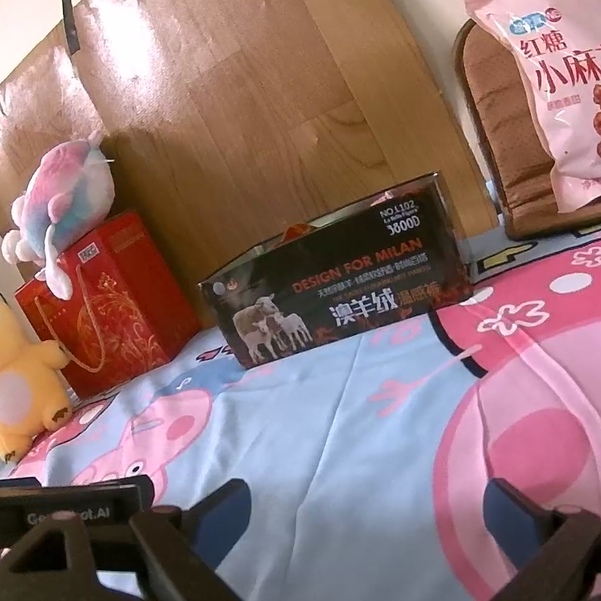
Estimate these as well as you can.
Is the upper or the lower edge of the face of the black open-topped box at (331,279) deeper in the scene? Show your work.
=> Normal (right, down, forward): [-0.31, 0.37, -0.88]
Result: Lower.
